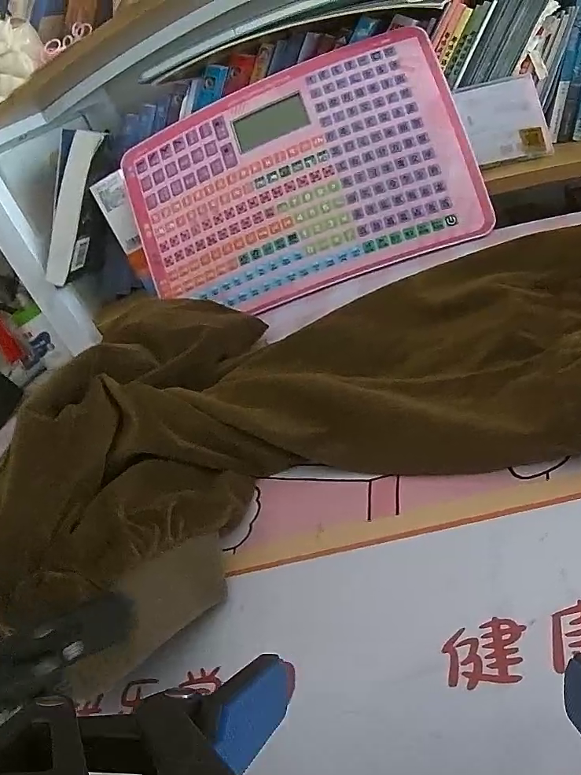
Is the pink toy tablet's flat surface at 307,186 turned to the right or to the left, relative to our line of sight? Left
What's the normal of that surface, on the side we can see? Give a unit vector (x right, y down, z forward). (-0.32, 0.15, -0.94)
